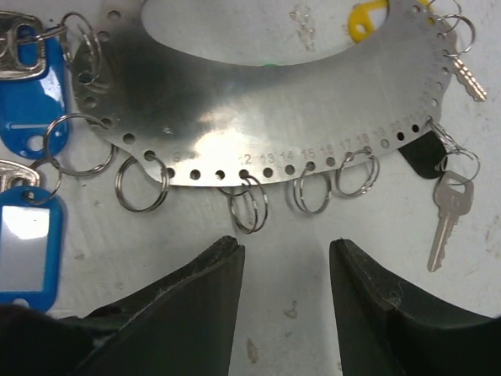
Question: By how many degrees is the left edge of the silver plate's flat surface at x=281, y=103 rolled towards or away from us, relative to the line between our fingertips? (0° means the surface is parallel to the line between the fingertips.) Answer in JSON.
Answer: {"direction": "towards", "degrees": 18}

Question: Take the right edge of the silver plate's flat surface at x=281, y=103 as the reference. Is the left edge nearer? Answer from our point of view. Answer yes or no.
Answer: Yes.

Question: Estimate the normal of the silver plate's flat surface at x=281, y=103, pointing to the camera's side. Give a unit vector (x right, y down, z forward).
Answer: [0.21, -0.07, -0.98]

